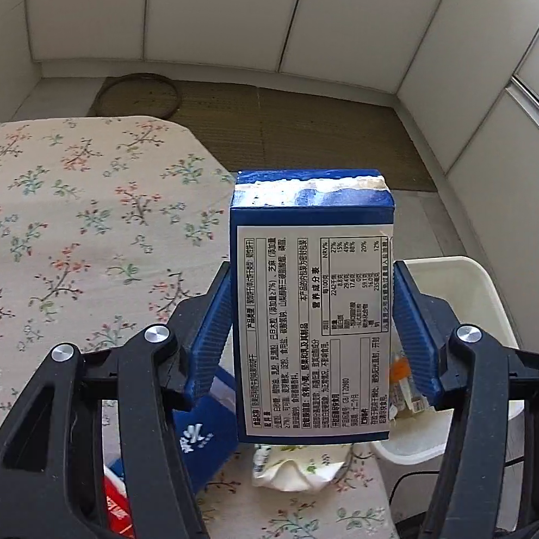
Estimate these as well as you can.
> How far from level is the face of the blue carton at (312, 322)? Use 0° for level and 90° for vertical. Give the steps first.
Normal (right, down, forward): (-0.07, 0.04, -1.00)
Up: (0.22, -0.45, -0.87)
Result: 34°
